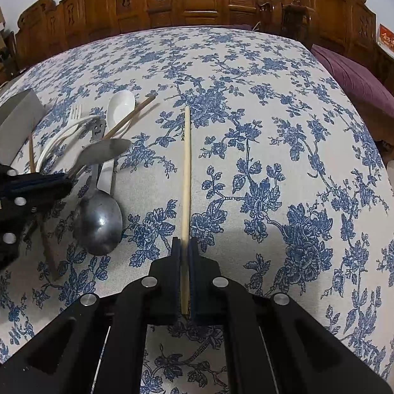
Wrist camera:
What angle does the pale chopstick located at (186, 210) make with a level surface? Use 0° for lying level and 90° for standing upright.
1°

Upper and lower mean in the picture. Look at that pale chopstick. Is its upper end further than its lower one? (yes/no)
Yes

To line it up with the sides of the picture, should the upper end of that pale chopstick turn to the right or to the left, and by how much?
Turn it 1° to the left

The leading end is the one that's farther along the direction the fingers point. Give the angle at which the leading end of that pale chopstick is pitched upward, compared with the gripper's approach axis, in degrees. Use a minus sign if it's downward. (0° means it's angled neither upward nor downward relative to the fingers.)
45

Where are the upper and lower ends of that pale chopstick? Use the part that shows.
(188, 106) and (183, 314)

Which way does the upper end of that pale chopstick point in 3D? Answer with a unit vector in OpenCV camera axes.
(-0.01, -0.87, 0.50)

